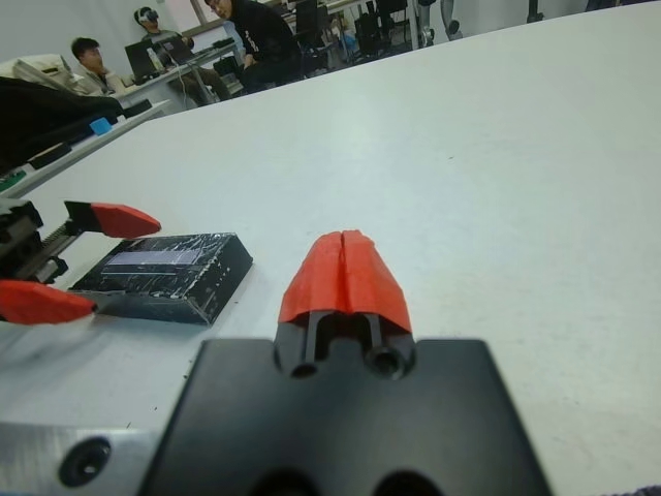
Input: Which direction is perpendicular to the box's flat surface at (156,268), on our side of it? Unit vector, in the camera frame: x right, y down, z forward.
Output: [-0.31, -0.73, -0.61]
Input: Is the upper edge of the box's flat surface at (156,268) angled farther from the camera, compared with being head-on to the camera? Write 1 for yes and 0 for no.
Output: 1
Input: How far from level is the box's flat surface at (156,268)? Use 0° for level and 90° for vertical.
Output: 2 degrees
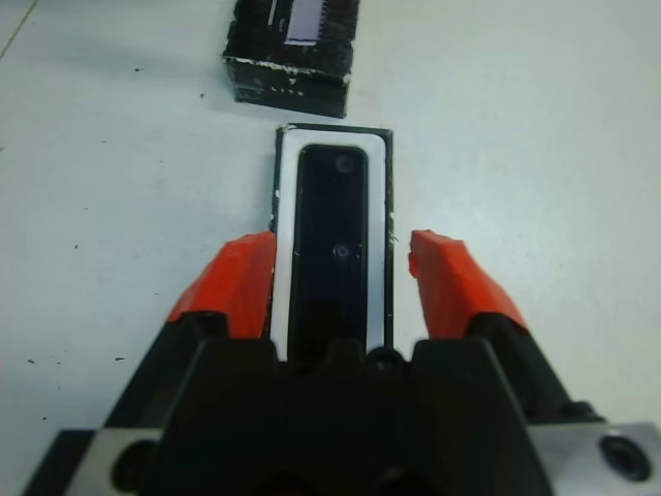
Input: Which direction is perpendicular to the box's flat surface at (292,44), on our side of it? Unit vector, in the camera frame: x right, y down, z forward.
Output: [0.06, -0.20, -0.98]
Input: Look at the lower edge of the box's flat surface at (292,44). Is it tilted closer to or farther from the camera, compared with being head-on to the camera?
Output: Closer to the camera
